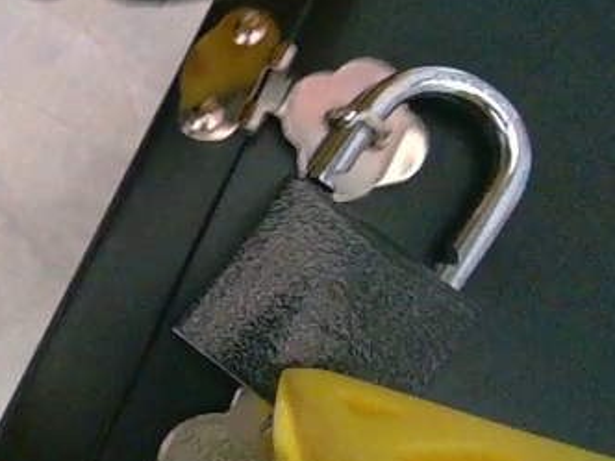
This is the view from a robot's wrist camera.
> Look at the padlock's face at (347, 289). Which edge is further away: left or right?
right
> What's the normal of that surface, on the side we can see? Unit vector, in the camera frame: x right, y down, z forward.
(0.20, -0.08, -0.98)
